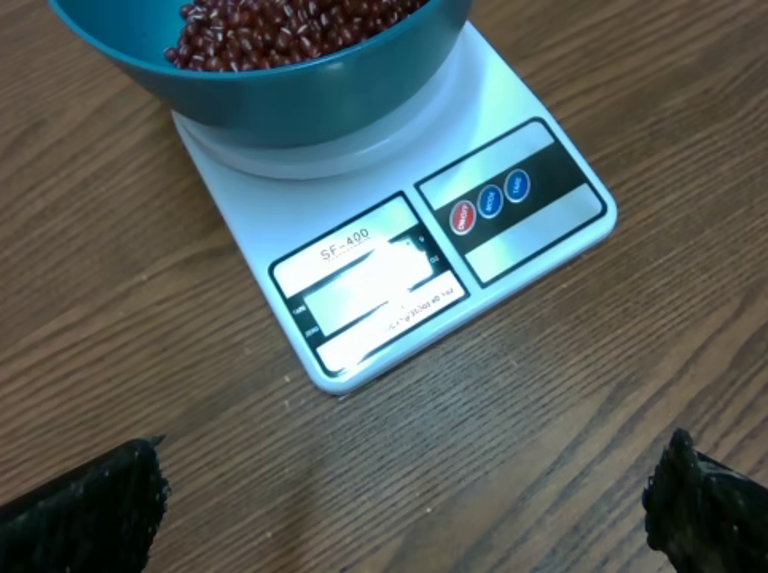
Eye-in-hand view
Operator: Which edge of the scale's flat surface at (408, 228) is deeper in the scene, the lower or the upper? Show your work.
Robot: Normal (right, down, forward): x=-0.07, y=-0.27, z=-0.96
Result: Upper
